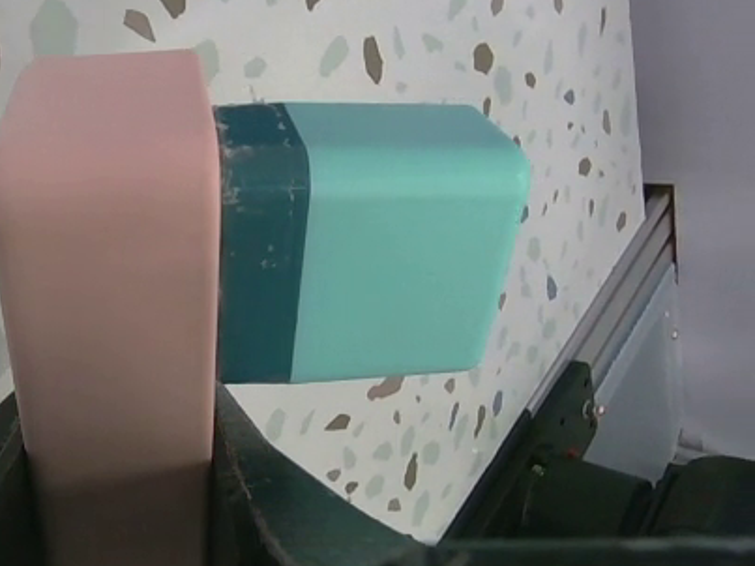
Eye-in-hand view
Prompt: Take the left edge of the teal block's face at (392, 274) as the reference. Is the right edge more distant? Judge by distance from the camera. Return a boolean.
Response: true

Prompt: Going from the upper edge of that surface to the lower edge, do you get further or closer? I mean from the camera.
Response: further

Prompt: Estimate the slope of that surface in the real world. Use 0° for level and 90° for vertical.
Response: 44 degrees

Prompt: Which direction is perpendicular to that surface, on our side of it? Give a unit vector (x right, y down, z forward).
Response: x=0.27, y=0.56, z=-0.78

